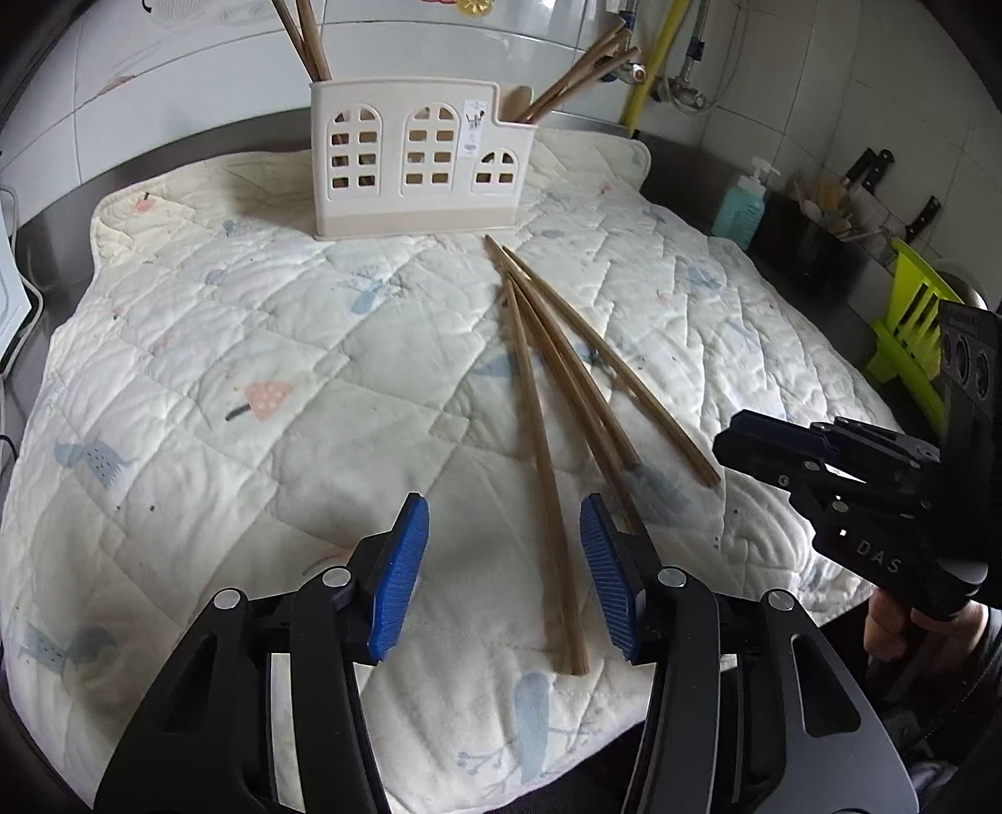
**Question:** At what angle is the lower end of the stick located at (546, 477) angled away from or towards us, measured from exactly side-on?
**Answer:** 38° towards us

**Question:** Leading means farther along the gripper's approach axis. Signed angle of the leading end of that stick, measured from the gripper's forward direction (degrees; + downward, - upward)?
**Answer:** -35

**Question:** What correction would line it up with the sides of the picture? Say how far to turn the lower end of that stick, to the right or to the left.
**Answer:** Turn it 10° to the left

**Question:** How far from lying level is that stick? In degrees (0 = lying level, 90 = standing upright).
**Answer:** 1°

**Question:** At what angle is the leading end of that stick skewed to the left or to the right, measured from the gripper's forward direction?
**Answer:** 7° to the left

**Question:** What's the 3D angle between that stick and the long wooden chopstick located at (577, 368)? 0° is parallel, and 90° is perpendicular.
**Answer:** 13°

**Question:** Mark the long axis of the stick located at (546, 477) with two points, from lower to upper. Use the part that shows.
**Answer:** (580, 675) and (507, 277)

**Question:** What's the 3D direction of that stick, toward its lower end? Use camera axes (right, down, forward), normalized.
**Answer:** [0.10, 0.77, -0.63]

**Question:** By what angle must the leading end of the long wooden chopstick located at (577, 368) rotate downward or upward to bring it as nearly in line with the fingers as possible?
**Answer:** Turn it 37° downward

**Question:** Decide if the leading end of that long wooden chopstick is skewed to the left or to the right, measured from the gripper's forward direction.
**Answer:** To the left

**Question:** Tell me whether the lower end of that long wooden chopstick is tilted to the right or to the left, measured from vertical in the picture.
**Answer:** To the right

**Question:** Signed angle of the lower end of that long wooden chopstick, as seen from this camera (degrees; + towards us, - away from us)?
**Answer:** 39

